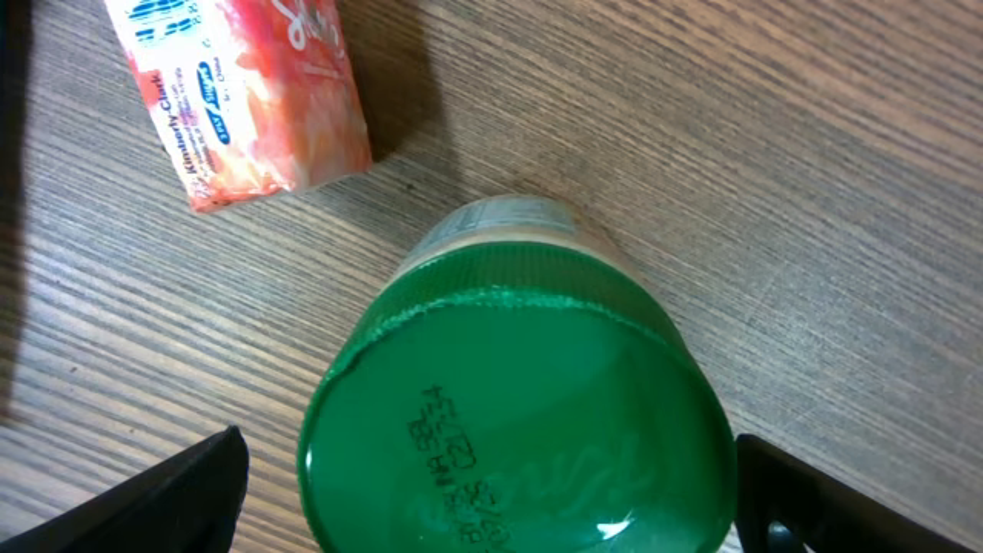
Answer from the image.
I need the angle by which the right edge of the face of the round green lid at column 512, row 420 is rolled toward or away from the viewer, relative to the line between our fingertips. 1° toward
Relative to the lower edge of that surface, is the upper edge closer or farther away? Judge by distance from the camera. closer
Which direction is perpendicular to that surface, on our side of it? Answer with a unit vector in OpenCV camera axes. (-0.02, 0.23, -0.97)
